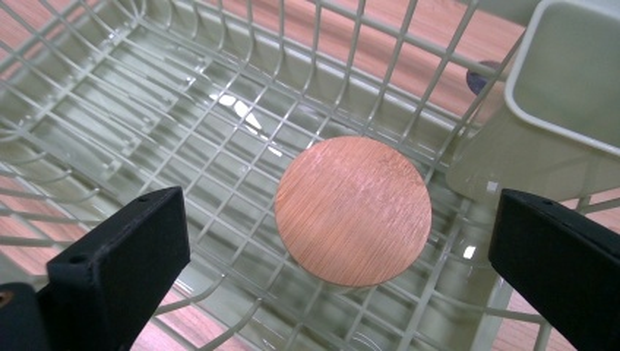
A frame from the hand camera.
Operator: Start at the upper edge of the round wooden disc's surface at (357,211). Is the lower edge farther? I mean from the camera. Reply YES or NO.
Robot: NO
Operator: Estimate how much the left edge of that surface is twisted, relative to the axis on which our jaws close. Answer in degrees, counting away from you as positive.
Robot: 2
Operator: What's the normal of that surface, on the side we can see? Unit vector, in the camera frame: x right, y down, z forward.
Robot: [-0.02, -0.39, -0.92]
